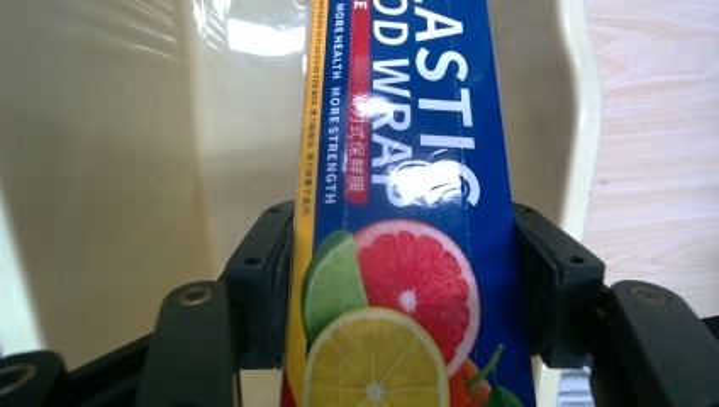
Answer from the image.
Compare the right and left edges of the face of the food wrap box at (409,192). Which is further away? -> Right
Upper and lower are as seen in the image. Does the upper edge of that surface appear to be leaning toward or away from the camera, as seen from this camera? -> Away
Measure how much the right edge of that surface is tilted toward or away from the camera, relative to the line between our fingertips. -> Away by 5°
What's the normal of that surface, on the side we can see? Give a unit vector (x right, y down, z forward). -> (0.09, -0.31, -0.95)
